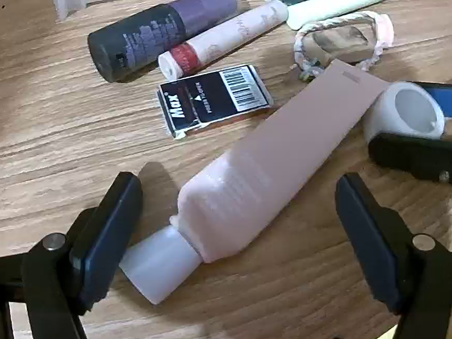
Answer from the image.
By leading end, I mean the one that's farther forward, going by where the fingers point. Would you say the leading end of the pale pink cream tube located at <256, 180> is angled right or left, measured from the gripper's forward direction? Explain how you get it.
Ends: right <370, 65>; left <134, 285>
Axis, left to right (right, down, forward): (0.72, -0.62, 0.32)
Fingers: (0.03, -0.48, 0.88)
Result: right

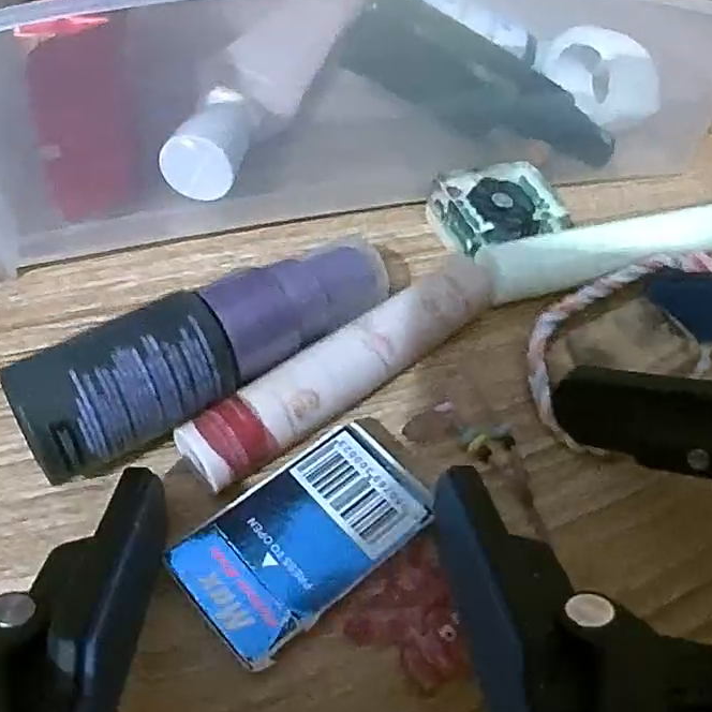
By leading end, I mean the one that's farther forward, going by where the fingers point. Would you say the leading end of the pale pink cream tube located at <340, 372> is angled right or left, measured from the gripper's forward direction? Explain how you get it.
Ends: right <488, 273>; left <190, 469>
Axis, left to right (right, down, forward): (0.73, -0.48, 0.48)
Fingers: (-0.09, -0.32, 0.94)
Result: right

